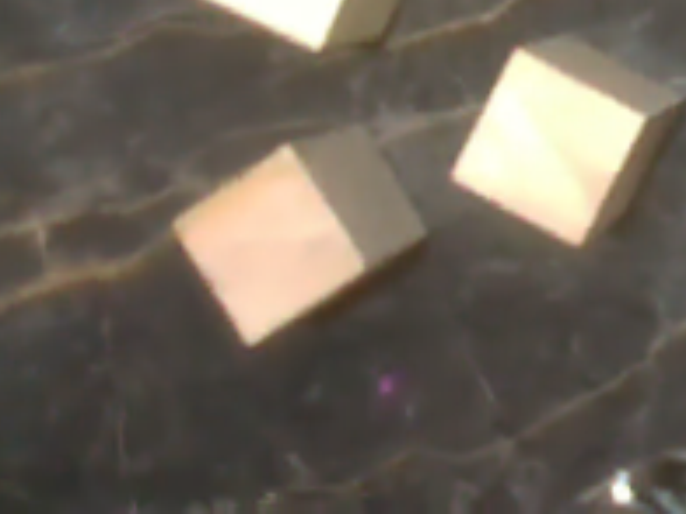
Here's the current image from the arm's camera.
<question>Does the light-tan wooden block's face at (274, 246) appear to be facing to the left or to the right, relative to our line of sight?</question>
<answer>left</answer>
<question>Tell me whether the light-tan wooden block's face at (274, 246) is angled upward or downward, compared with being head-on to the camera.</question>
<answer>down</answer>
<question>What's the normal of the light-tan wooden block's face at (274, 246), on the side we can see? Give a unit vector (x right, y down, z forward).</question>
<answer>x=-0.39, y=0.22, z=-0.90</answer>
